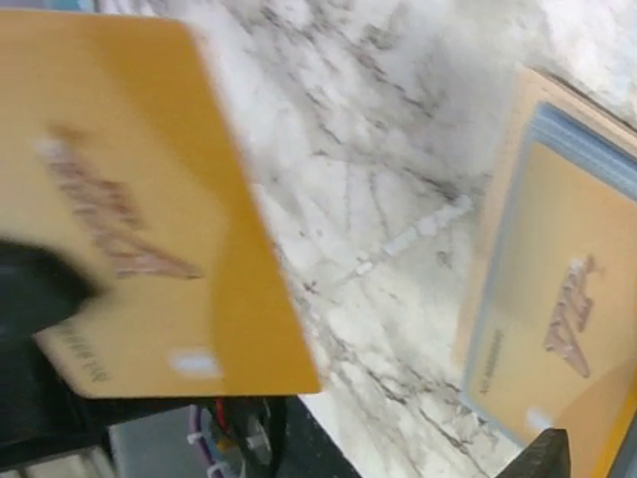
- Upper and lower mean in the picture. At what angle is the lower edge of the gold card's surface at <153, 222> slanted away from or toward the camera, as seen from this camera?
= 36 deg away.
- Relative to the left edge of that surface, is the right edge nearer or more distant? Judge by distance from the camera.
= Nearer.
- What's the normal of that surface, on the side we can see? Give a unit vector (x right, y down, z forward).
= (-0.23, 0.55, -0.80)
